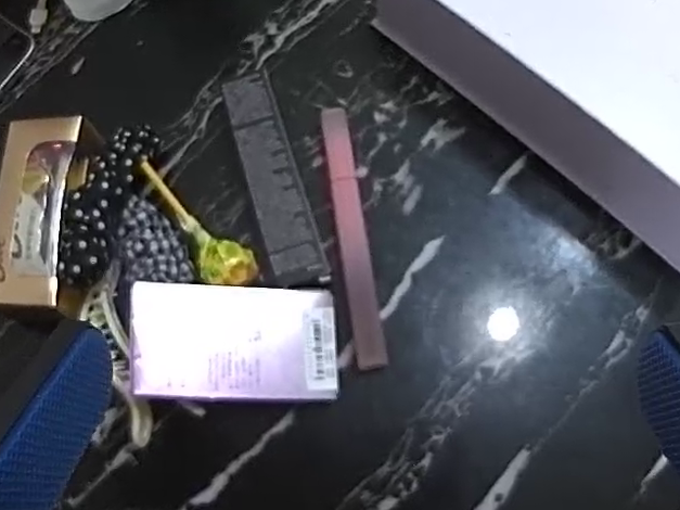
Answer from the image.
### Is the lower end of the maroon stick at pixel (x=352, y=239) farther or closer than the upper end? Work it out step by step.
Ends: lower (x=372, y=370); upper (x=332, y=107)
Axis, upper to lower (right, down, forward): [0.14, 0.95, -0.28]
Result: Closer

